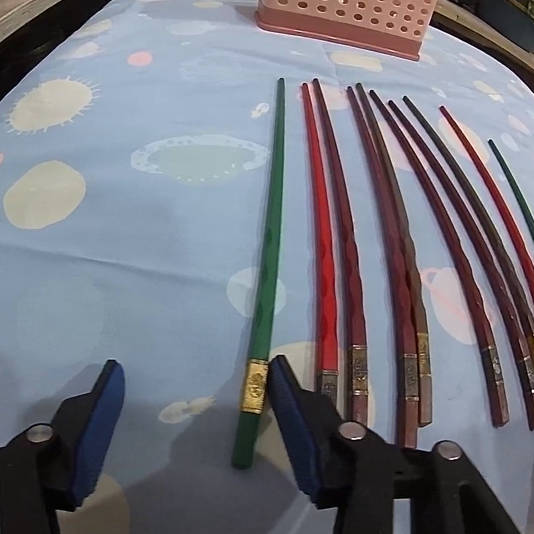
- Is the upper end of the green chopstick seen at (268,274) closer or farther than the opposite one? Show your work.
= Ends: upper (280,78); lower (240,468)
Axis, lower to upper (right, down, forward): [0.09, -0.85, 0.51]
Result: farther
